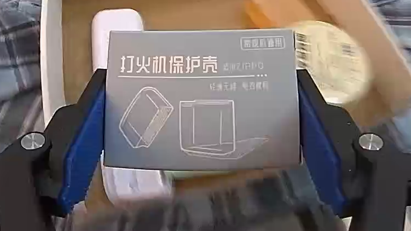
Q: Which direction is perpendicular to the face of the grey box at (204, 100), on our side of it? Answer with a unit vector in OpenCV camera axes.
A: (-0.02, -0.11, -0.99)
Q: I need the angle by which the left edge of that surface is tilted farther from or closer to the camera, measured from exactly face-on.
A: 1° farther.
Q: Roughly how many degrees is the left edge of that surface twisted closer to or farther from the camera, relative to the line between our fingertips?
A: 2° farther.
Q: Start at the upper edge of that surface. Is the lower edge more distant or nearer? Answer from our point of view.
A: Nearer.
